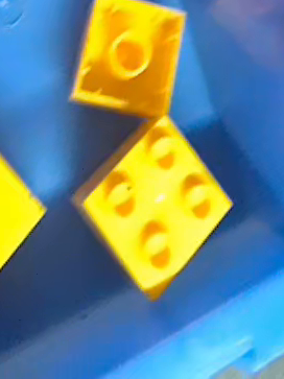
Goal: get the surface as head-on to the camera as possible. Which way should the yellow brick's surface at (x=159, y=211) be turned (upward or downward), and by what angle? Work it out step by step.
Normal (right, down, forward): [0.17, 0.04, -0.98]
Result: Turn it up by 3 degrees
